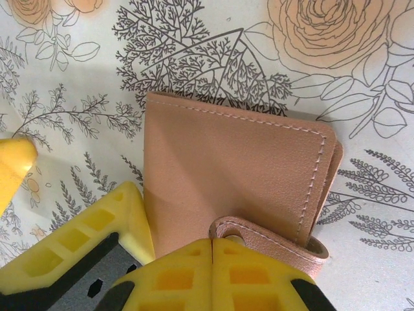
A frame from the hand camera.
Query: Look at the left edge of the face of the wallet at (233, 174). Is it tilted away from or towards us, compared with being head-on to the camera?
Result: Away from us.
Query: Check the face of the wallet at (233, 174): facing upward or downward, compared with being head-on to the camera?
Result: Downward.
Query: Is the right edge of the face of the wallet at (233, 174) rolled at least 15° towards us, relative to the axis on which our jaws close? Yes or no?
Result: Yes.
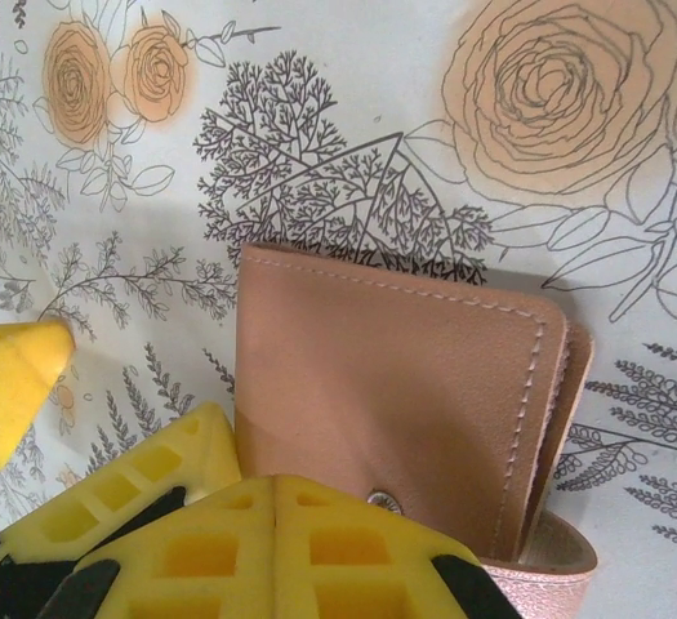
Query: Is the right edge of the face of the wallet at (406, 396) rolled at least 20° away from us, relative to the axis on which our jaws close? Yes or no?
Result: No.
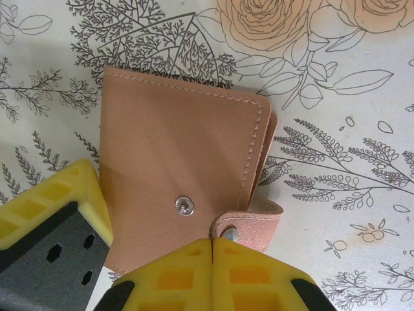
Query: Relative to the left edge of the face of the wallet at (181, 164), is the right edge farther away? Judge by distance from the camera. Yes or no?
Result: No.
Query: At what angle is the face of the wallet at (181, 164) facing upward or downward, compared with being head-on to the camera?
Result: Downward by 17°.
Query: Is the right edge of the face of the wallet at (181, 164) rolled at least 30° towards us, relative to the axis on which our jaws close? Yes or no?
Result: No.
